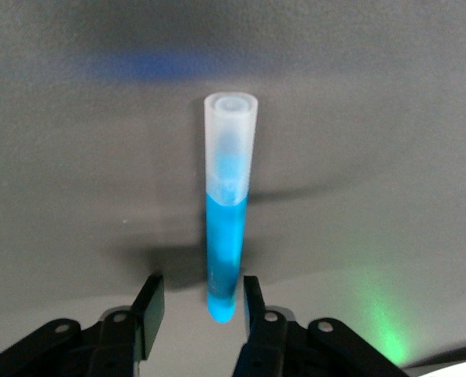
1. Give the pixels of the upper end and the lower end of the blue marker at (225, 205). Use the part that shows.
(231, 92) and (219, 322)
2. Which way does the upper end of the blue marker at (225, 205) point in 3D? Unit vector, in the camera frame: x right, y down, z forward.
(0.05, -0.76, -0.64)
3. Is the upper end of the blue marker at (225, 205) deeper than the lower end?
No.
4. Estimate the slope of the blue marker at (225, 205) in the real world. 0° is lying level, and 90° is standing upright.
2°.
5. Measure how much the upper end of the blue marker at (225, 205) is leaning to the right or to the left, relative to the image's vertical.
3° to the right.
